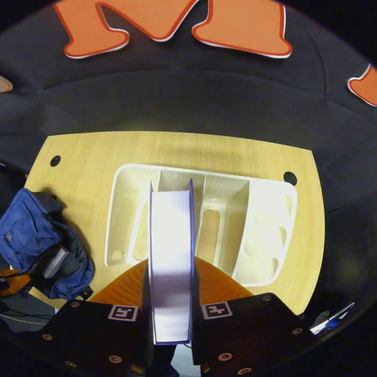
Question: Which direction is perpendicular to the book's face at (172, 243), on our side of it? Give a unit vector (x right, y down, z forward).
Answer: [0.10, -0.27, -0.96]

